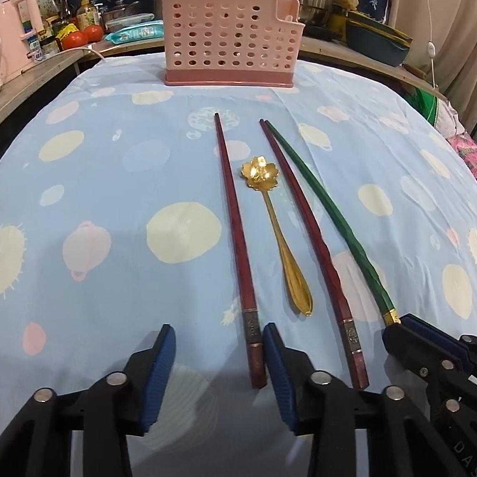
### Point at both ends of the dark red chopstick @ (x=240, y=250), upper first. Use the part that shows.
(x=216, y=113) and (x=259, y=388)

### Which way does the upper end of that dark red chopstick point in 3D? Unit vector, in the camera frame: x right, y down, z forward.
(-0.13, -0.82, 0.56)

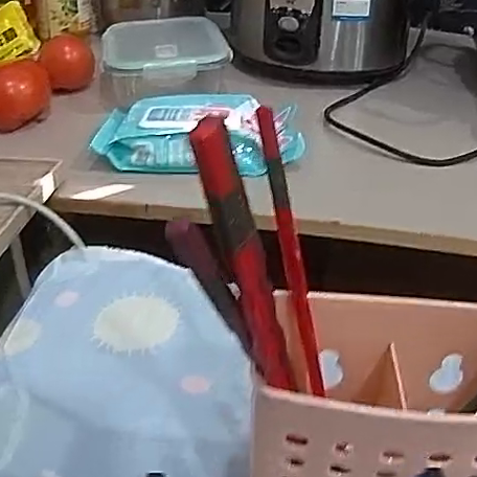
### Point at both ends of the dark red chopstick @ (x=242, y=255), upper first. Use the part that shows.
(x=203, y=117) and (x=282, y=392)

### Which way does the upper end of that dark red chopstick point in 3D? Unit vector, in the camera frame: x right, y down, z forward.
(-0.23, -0.79, -0.57)

